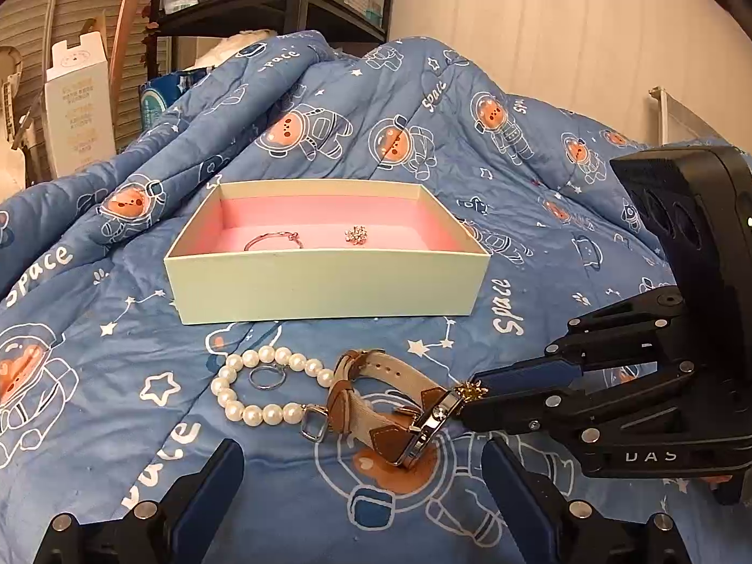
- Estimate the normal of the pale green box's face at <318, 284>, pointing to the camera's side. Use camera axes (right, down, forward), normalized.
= (0.19, 0.54, -0.82)
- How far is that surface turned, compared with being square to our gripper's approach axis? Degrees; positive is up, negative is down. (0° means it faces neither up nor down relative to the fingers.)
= -29
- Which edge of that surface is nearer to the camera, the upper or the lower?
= Upper
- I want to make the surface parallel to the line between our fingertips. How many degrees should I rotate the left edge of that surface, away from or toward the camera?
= Turn it away from the camera by 8°
